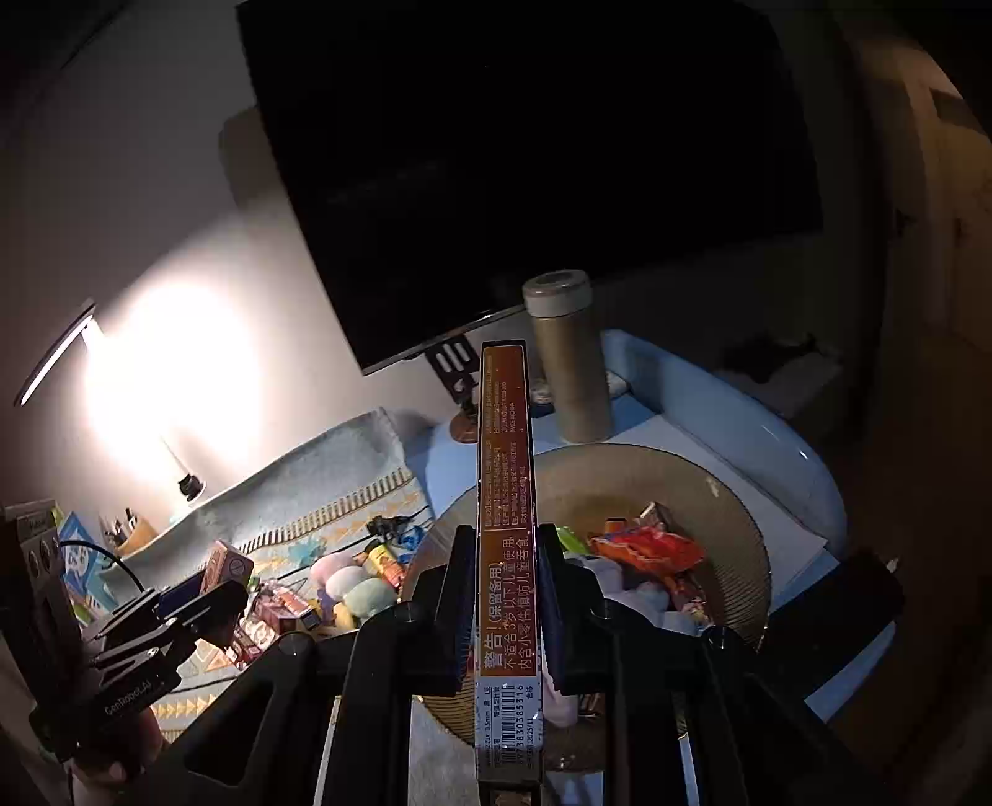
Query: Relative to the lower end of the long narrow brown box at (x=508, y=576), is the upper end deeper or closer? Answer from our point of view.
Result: Deeper.
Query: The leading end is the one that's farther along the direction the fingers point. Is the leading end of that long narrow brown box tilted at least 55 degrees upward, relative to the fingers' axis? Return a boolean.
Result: False
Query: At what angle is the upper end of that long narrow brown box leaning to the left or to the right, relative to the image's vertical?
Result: 1 degree to the left.
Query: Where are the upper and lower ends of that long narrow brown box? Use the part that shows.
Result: (x=505, y=340) and (x=510, y=805)
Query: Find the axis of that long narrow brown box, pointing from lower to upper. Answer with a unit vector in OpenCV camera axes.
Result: (0.00, -0.80, 0.60)
